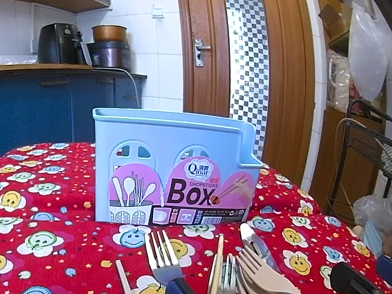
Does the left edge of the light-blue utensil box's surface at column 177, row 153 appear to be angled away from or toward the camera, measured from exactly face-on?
Toward.
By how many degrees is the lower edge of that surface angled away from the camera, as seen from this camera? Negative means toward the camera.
18
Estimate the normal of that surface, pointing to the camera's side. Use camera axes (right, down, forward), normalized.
(0.35, 0.27, -0.89)
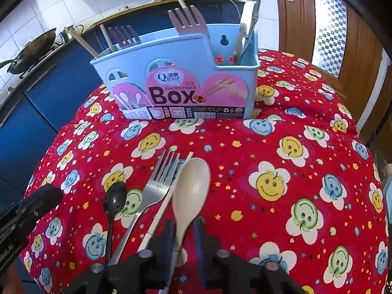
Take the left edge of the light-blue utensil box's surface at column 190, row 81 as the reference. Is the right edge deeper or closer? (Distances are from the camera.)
Closer.
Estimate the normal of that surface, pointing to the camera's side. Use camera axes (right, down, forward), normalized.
(-0.12, 0.80, -0.59)
